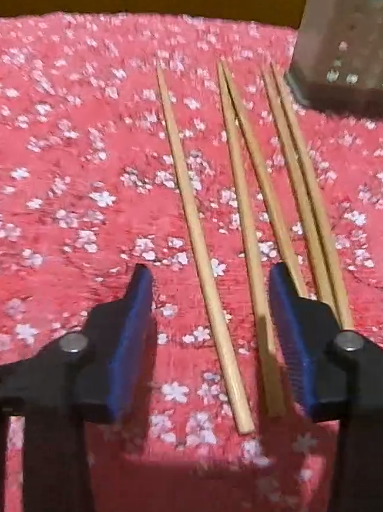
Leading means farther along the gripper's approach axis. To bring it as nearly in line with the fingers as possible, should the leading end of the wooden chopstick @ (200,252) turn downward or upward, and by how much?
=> turn it downward by 32 degrees
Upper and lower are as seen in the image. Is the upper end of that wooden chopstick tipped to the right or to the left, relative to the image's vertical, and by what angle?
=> to the left by 14 degrees
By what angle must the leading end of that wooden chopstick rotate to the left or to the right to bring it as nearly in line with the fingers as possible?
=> turn it to the right by 15 degrees
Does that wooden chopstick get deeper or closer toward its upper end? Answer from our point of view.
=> deeper
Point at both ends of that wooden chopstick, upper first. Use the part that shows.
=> (158,67) and (247,433)
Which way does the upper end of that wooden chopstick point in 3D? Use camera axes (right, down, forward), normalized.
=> x=-0.19, y=-0.84, z=0.52
